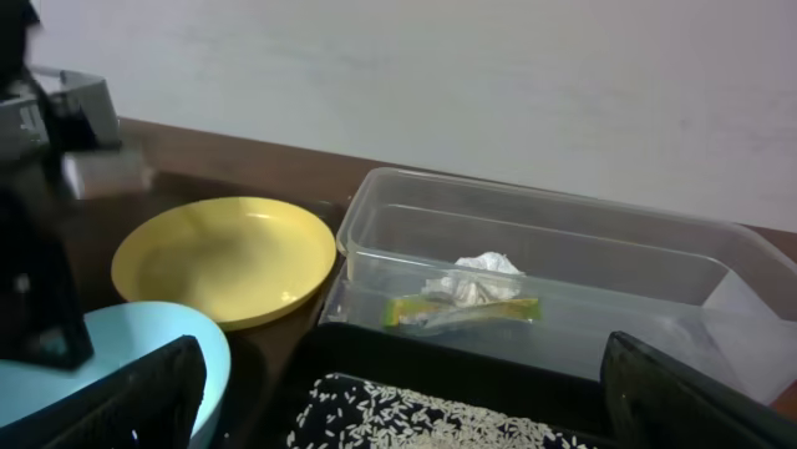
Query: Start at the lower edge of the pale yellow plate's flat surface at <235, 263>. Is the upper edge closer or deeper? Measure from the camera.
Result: Deeper.
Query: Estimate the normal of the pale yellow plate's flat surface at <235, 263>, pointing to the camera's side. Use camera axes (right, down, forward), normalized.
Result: [0.11, -0.84, -0.54]
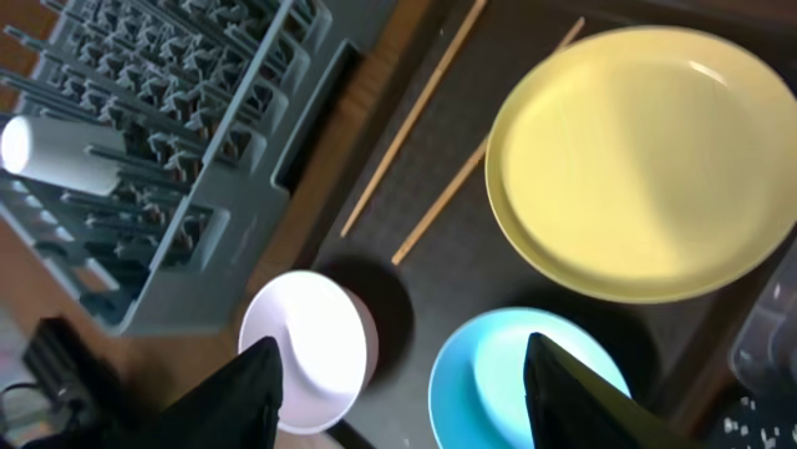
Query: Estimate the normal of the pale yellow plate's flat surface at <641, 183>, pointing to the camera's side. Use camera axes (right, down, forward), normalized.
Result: [-0.40, -0.14, -0.91]
